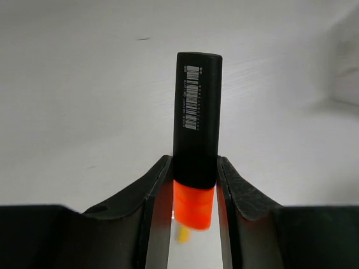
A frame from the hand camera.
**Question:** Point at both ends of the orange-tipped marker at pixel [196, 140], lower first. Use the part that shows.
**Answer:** [191, 230] and [202, 53]

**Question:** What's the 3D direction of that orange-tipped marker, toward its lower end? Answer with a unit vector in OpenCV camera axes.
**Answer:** [-0.04, 0.95, 0.32]

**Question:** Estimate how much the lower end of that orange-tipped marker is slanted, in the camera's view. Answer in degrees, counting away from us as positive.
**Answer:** 23

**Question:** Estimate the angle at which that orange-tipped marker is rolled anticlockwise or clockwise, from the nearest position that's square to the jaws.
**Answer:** 5° clockwise.

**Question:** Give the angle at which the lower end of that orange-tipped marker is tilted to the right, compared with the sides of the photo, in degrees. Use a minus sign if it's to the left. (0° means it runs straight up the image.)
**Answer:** -4

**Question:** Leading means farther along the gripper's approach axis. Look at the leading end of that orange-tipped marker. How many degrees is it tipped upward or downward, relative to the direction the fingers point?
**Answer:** 57° upward.

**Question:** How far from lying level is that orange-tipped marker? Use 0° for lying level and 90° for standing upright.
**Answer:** 25°.

